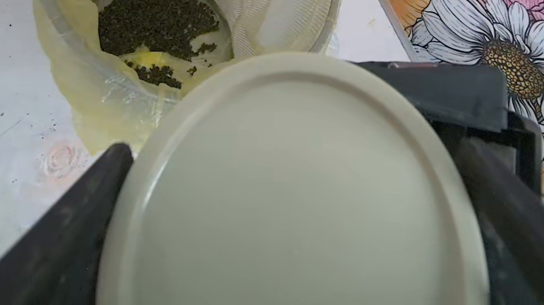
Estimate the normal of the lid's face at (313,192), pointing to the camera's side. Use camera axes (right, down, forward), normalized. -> (0.01, -0.04, -1.00)
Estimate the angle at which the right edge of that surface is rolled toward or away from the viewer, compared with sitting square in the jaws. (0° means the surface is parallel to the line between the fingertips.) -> 4 deg away
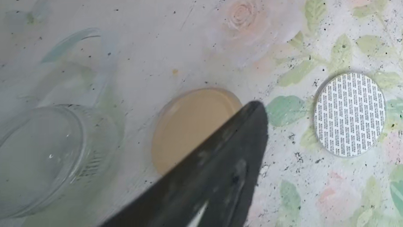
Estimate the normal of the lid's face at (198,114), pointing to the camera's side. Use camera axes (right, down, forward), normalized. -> (-0.34, 0.02, -0.94)
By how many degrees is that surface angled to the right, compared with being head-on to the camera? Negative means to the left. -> -20
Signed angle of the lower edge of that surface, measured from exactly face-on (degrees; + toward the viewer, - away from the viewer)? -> -1
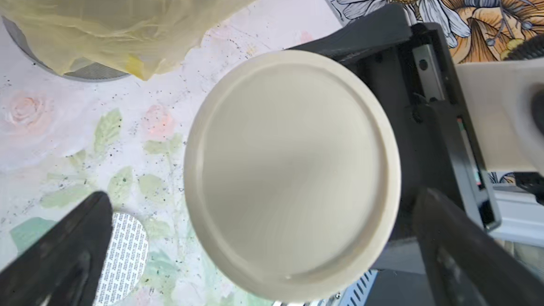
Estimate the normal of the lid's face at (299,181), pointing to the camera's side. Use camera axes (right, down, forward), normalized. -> (-0.01, 0.07, -1.00)
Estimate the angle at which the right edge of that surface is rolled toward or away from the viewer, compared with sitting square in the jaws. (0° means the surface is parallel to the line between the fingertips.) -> 1 deg toward
